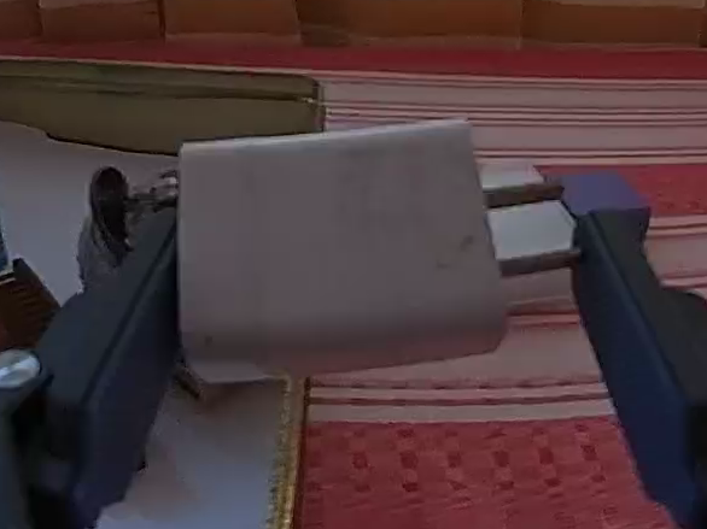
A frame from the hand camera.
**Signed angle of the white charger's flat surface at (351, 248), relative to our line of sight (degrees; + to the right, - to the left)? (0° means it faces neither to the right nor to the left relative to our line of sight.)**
-2

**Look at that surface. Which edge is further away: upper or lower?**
Upper.

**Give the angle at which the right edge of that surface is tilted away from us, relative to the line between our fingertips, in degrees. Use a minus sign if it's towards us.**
0

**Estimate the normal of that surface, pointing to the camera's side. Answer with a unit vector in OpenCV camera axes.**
x=-0.03, y=-0.32, z=-0.95

